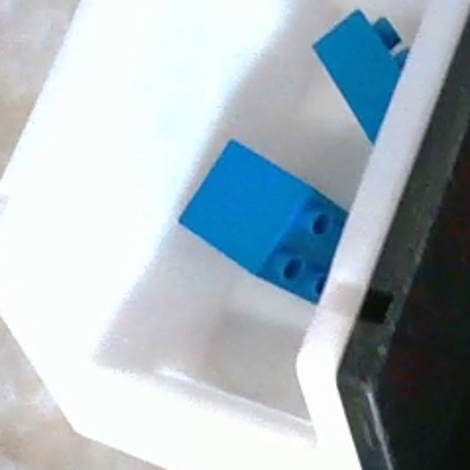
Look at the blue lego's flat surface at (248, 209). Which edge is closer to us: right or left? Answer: right
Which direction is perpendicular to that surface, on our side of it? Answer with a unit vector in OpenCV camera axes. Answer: [-0.63, -0.33, -0.71]
